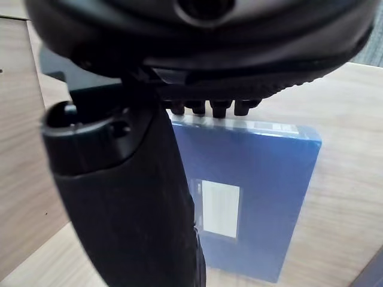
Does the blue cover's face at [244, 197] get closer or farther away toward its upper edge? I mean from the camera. Closer.
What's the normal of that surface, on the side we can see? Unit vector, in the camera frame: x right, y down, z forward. x=-0.25, y=0.47, z=-0.84
